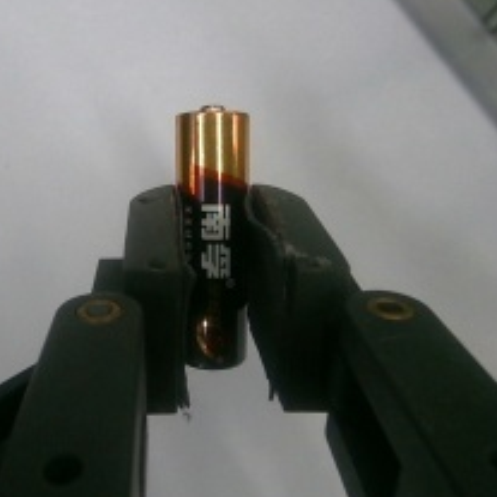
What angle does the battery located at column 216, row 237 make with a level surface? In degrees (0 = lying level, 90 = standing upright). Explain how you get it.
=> Ends: upper column 213, row 106; lower column 220, row 368
Axis, lower to upper (right, down, forward): (-0.01, -0.98, -0.18)
Up: (0.02, -0.04, -1.00)
Result: 13 degrees
